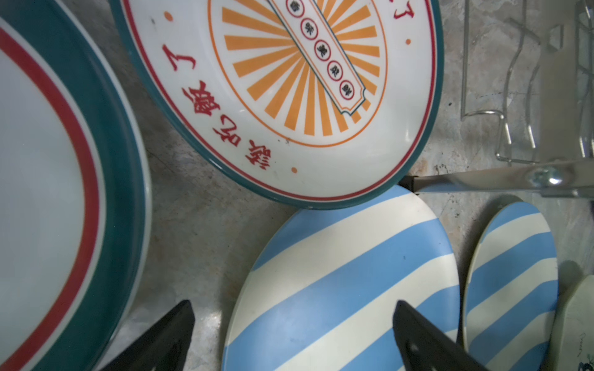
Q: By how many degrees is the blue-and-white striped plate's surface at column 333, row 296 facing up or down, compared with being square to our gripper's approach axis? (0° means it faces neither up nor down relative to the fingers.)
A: 26 degrees up
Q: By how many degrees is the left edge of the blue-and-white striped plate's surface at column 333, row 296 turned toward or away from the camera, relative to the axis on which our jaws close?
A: 23 degrees toward
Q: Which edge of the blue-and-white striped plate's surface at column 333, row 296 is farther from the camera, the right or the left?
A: Right
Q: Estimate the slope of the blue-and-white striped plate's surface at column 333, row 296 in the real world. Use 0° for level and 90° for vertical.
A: 1 degree
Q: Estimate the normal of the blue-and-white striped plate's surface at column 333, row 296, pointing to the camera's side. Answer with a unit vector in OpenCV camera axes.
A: (0.41, 0.00, -0.91)
